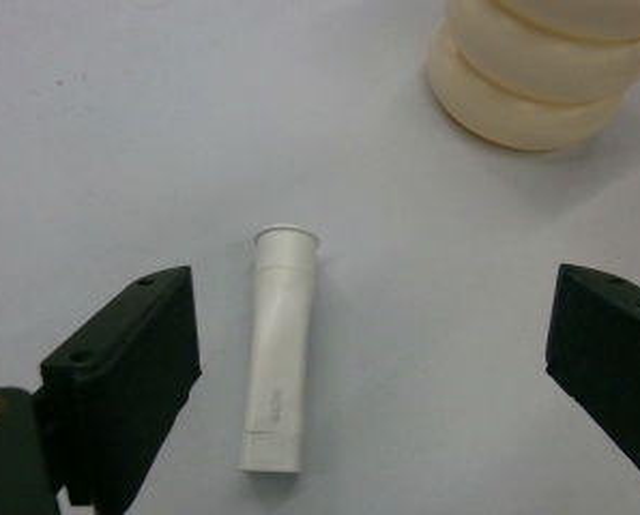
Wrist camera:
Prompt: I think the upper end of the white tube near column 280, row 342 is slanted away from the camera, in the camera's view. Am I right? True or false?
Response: True.

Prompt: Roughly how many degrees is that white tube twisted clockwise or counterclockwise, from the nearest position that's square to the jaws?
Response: 4° clockwise.

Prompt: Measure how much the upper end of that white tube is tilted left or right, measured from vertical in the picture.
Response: 6° right.

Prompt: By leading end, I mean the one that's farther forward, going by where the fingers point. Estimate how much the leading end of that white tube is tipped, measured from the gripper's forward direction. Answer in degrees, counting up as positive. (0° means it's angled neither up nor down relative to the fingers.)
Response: 47

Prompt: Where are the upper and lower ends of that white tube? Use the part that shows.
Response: column 292, row 224 and column 267, row 471

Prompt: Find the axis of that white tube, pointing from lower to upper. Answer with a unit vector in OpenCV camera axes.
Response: [0.06, -0.90, 0.43]

